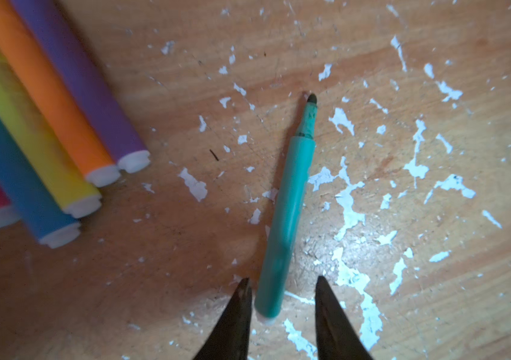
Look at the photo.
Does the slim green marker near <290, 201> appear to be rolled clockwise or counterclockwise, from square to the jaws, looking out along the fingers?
clockwise
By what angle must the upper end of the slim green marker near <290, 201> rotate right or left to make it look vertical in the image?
turn it left by 12 degrees
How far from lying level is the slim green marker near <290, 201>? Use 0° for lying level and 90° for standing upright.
2 degrees
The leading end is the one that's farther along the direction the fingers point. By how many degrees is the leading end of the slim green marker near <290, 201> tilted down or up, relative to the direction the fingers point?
up by 60 degrees
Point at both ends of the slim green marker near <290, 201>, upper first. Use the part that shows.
<313, 94> and <264, 322>
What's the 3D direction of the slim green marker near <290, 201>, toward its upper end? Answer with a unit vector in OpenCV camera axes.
x=0.23, y=-0.97, z=0.01
